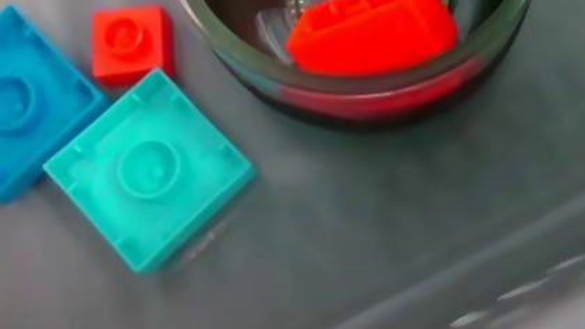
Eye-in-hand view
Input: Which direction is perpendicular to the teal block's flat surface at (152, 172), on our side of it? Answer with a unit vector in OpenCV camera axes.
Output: x=-0.10, y=-0.12, z=-0.99
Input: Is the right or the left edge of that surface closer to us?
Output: The right edge
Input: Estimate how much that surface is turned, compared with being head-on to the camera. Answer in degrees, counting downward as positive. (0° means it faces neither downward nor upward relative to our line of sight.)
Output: -7
